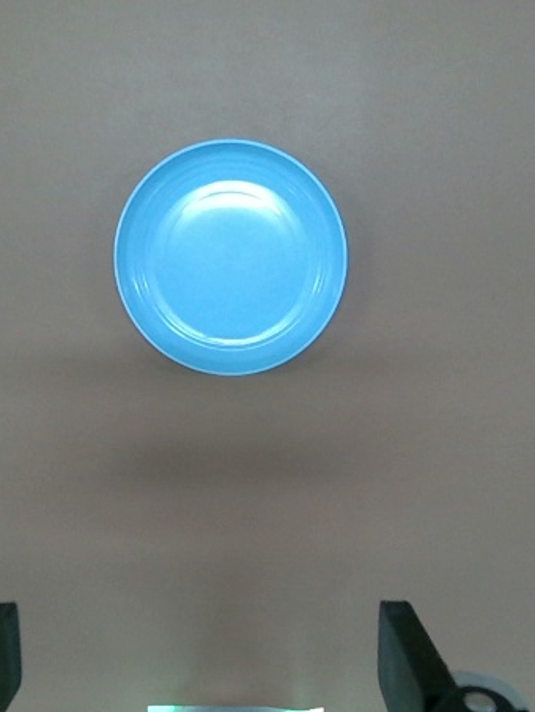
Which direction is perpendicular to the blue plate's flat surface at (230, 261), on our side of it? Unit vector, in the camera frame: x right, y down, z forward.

[0.04, 0.20, -0.98]

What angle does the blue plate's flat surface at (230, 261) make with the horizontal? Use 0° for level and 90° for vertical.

1°.

